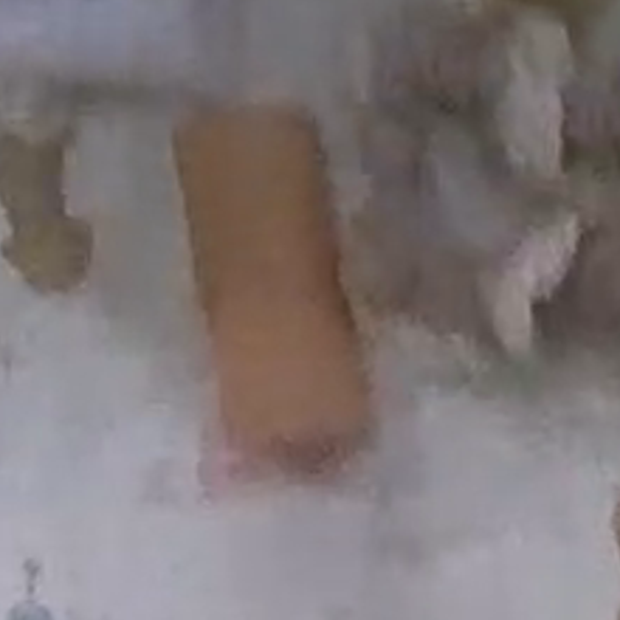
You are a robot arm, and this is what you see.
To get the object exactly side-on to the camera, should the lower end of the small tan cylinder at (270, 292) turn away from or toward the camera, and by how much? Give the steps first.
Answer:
Ends: lower (307, 480); upper (236, 102)
Axis, upper to lower (right, down, forward): x=0.17, y=0.99, z=0.00
Result: Turn it 1 degree away from the camera
